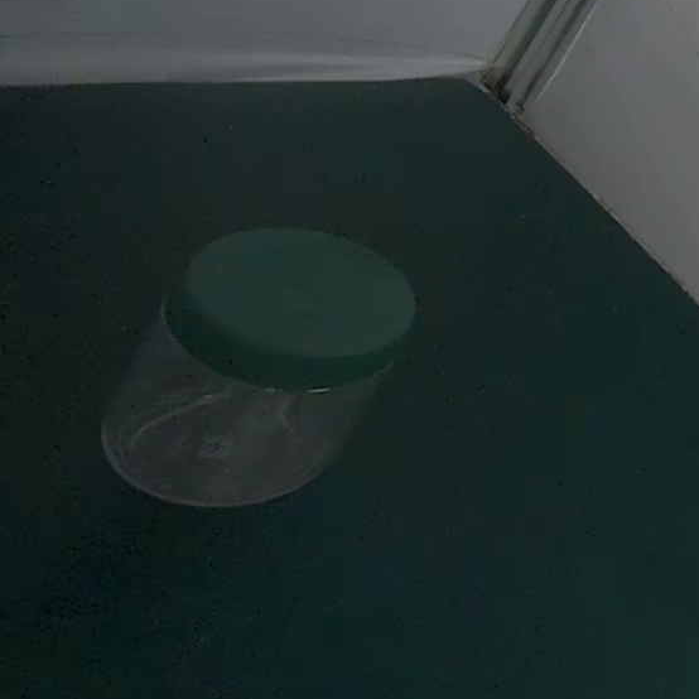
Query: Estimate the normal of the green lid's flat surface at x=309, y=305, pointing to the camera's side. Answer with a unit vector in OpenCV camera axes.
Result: (0.29, -0.63, -0.72)
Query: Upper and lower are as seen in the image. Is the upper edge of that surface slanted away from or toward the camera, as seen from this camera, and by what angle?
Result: 43° away.
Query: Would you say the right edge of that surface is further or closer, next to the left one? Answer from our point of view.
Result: Further.
